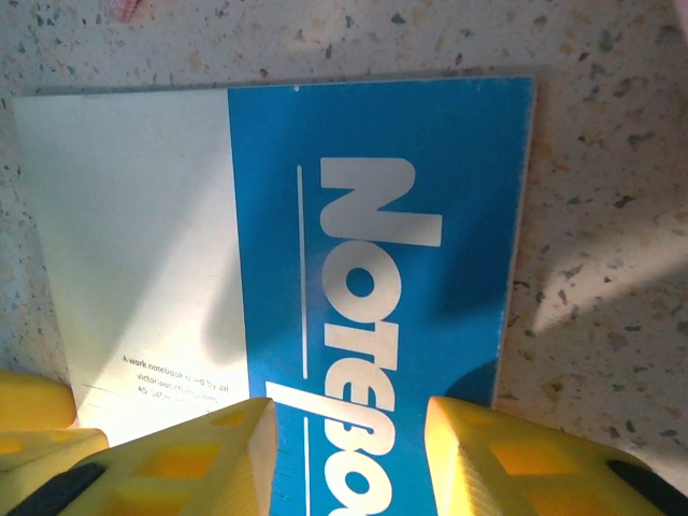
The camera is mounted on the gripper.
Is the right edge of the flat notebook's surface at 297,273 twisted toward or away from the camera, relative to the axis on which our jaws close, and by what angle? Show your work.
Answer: Normal (right, down, forward): (-0.43, 0.25, -0.87)
Line between the fingertips: (1.00, -0.01, -0.01)
Result: 25° toward
